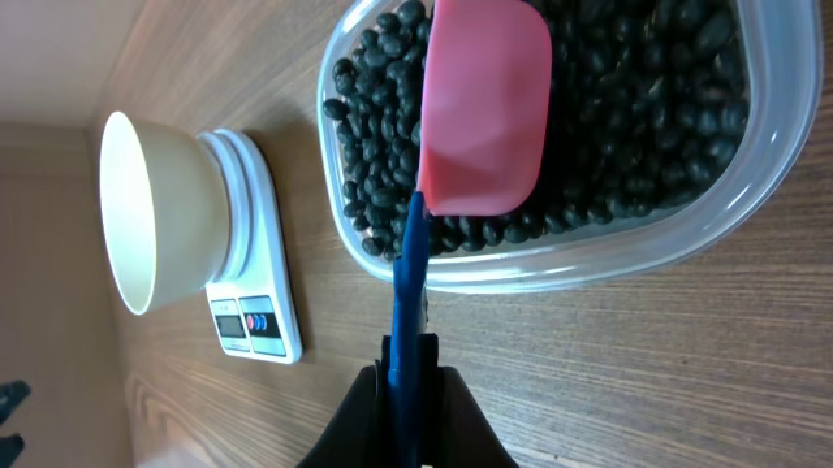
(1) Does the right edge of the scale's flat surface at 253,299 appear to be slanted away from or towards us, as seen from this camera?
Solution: towards us
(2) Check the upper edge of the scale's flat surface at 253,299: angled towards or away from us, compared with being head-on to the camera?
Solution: towards us
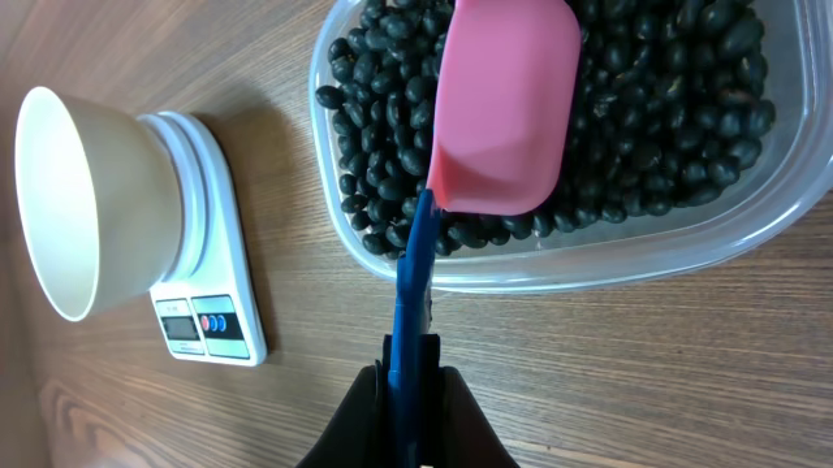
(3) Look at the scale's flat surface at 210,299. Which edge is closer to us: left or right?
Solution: the right edge
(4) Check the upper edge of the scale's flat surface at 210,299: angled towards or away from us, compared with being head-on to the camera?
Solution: towards us
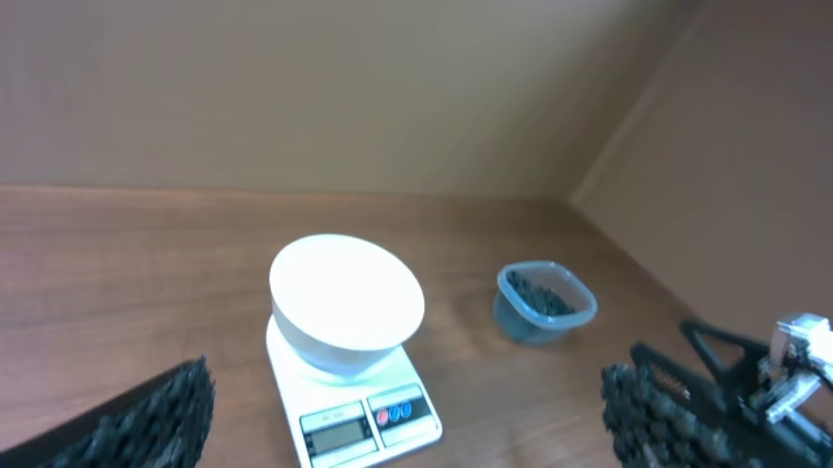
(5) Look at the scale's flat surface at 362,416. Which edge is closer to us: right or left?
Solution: the left edge
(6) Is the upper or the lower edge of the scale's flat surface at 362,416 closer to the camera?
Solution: the lower edge
